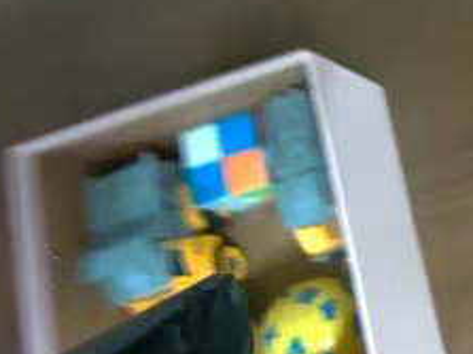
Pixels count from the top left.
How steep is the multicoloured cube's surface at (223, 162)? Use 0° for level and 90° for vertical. 1 degree
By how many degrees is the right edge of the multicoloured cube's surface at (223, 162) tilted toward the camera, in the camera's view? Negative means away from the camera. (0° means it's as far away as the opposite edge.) 34
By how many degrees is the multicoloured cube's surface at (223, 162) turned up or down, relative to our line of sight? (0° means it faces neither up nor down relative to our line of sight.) 7 degrees up
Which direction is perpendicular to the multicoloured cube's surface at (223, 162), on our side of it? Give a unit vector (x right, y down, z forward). x=-0.54, y=-0.08, z=-0.84
